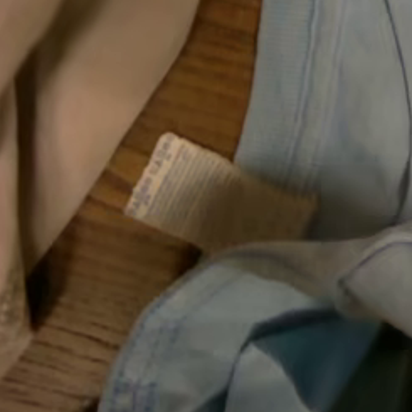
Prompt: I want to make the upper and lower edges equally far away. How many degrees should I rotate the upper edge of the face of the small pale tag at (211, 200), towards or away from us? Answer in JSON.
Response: {"turn": "away", "degrees": 13}

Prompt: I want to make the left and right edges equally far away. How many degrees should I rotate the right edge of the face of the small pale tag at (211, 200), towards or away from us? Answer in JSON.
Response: {"turn": "away", "degrees": 9}

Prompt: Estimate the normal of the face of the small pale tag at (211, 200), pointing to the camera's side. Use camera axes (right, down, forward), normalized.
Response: [-0.15, 0.23, -0.96]

